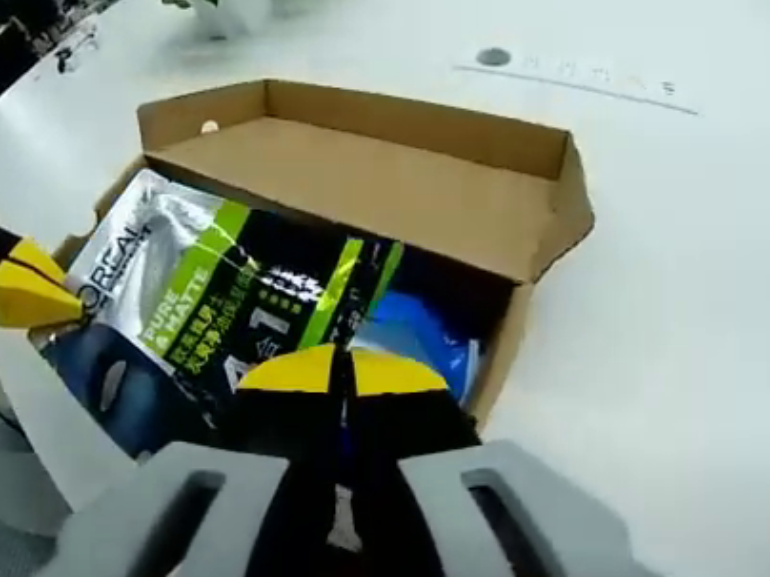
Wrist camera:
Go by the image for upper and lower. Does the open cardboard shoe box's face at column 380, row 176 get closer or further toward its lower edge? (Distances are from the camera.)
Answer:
closer
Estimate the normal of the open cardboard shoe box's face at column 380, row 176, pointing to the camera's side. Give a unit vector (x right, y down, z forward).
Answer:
(0.09, -0.80, -0.60)
